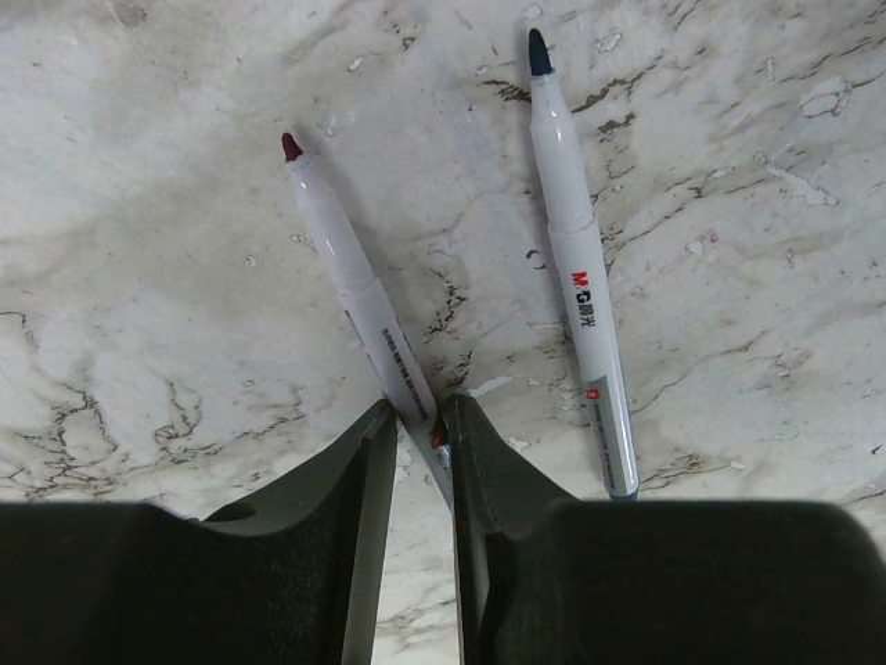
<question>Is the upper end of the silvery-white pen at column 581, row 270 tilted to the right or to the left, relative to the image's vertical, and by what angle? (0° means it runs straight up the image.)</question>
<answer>12° left</answer>
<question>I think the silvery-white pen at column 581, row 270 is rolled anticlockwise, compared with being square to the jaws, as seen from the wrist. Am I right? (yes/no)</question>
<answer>yes</answer>
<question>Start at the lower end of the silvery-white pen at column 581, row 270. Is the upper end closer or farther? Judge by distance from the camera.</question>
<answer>closer</answer>
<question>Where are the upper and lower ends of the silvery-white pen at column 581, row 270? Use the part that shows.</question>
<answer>column 531, row 30 and column 628, row 498</answer>
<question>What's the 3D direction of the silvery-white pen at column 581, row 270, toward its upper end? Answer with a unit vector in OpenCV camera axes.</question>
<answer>[-0.32, -0.76, -0.57]</answer>
